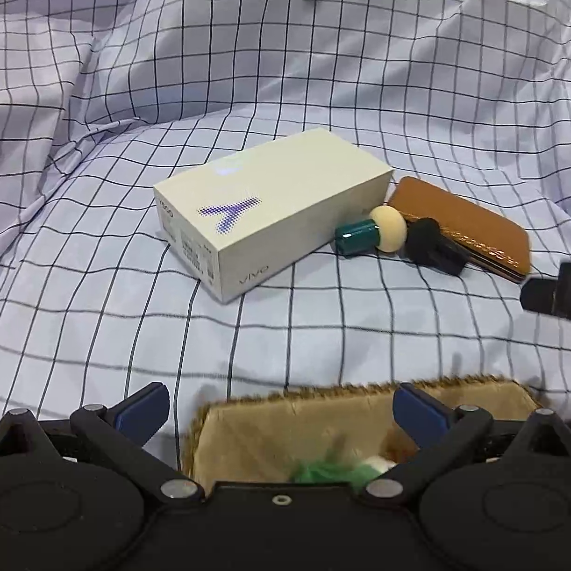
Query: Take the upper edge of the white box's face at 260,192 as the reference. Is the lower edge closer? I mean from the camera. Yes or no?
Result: Yes
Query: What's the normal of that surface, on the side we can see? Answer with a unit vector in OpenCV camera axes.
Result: [0.09, -0.63, -0.77]
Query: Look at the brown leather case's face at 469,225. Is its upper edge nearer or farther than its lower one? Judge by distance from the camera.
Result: Farther
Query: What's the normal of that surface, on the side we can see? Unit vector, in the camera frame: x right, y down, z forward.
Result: [0.04, -0.62, -0.78]
